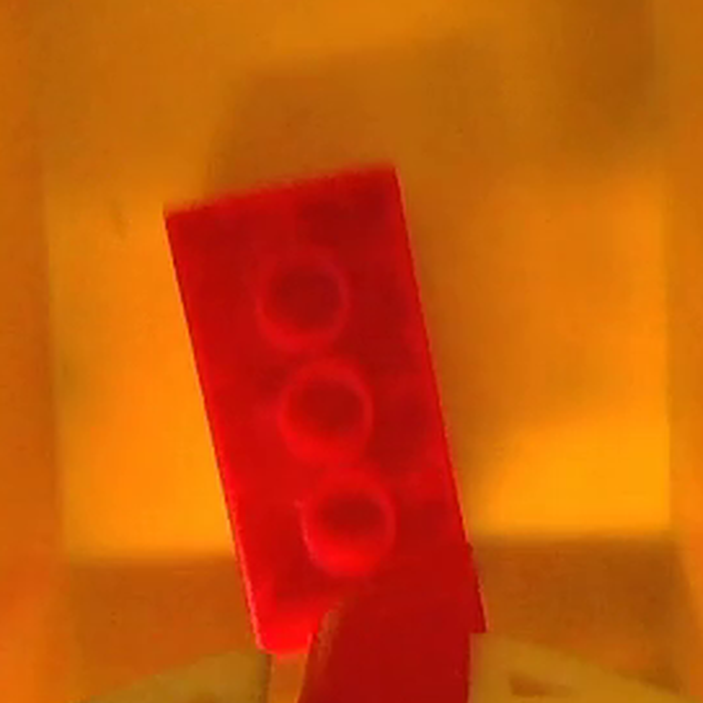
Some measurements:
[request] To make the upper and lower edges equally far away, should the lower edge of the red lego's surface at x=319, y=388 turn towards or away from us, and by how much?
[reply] turn it 4° towards us
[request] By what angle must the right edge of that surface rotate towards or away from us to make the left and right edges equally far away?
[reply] turn it 2° away from us
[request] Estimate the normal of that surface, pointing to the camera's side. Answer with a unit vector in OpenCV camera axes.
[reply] [-0.01, 0.04, -1.00]
